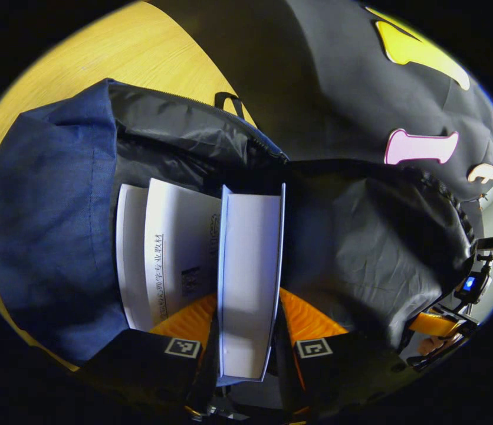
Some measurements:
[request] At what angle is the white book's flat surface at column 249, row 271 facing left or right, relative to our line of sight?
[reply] 6° left
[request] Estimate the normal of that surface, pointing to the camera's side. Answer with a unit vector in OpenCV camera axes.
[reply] [-0.12, -0.08, -0.99]
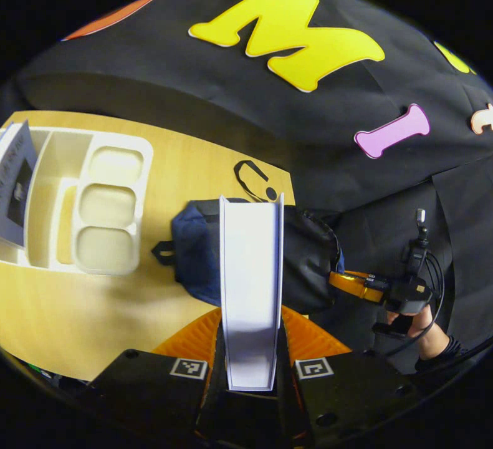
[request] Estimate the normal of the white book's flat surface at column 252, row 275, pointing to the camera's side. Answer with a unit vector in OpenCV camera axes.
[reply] [0.00, -0.04, -1.00]
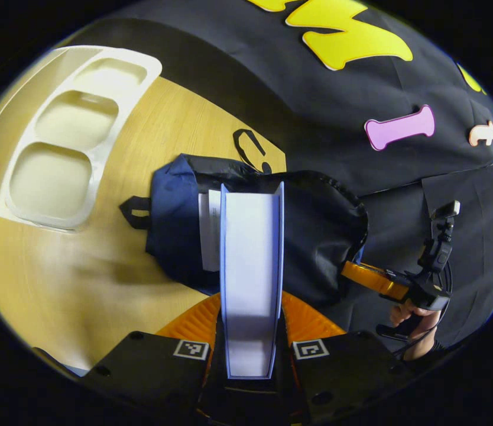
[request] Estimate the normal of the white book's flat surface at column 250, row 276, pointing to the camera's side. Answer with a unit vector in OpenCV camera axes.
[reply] [0.00, -0.15, -0.99]
